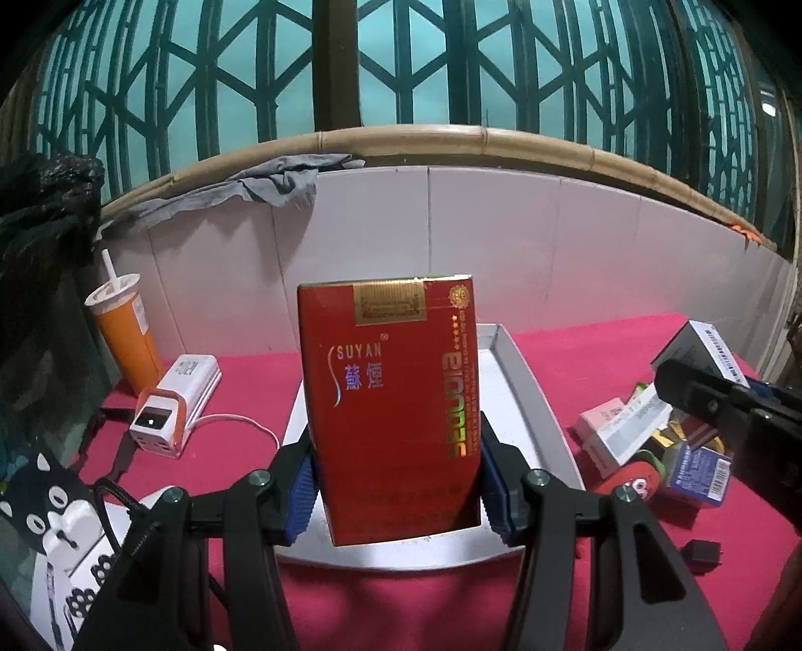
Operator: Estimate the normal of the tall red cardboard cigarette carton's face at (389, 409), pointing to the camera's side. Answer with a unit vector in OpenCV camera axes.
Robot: (0.11, -0.04, -0.99)
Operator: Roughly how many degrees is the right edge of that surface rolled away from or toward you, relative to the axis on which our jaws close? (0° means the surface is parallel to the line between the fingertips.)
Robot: 5 deg away from me
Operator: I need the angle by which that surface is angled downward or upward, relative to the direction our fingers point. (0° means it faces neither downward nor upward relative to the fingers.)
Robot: 15 deg upward
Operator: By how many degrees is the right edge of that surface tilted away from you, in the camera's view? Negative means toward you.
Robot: 4
